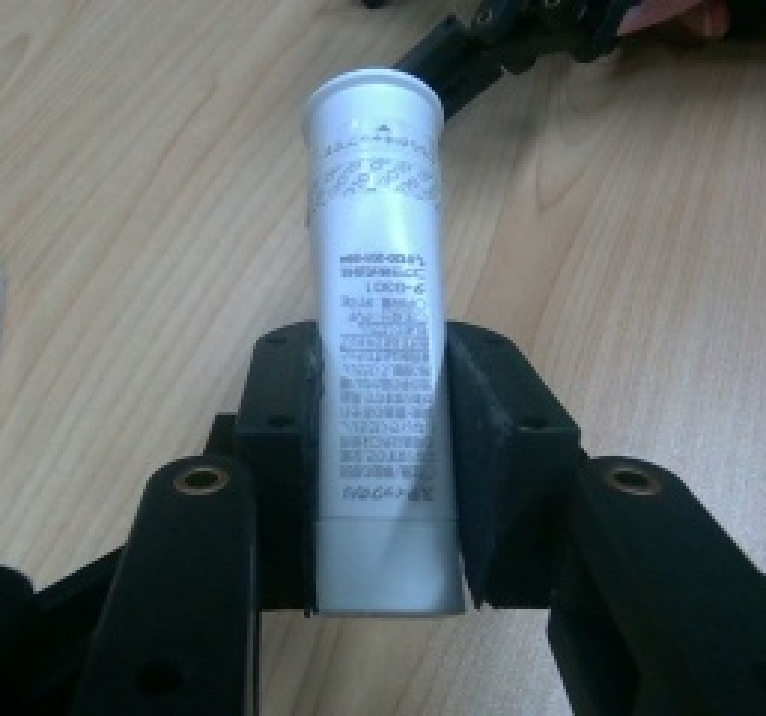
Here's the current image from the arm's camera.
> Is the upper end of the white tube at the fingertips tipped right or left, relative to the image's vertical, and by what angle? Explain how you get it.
Ends: upper (x=367, y=69); lower (x=394, y=613)
Result: 3° left.
